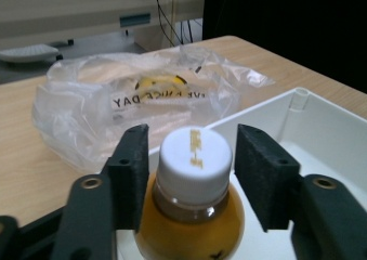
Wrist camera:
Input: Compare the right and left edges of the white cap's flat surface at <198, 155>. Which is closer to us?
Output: The left edge
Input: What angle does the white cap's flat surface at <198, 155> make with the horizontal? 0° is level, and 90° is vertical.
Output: 2°
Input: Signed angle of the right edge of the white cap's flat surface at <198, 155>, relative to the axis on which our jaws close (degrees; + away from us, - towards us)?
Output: 4
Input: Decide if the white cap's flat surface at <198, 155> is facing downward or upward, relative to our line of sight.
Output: Upward
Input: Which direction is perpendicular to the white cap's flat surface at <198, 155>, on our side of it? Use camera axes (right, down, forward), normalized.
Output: x=0.11, y=-0.74, z=-0.67
